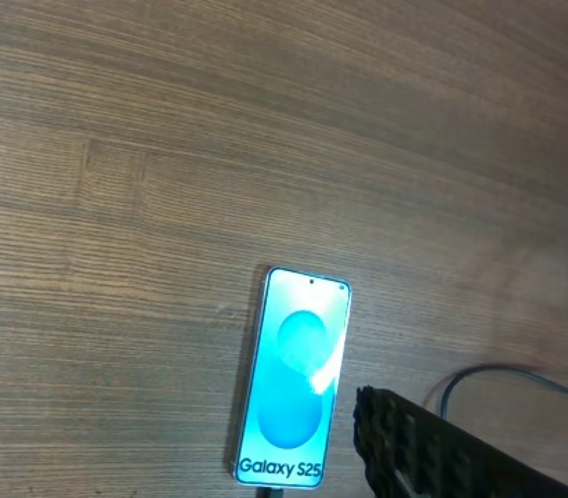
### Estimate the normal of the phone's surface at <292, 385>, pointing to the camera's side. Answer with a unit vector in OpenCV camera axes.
[0.52, -0.05, -0.85]

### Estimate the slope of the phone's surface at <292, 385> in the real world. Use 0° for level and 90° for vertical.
3 degrees.

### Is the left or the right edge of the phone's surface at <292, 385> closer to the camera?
Left.

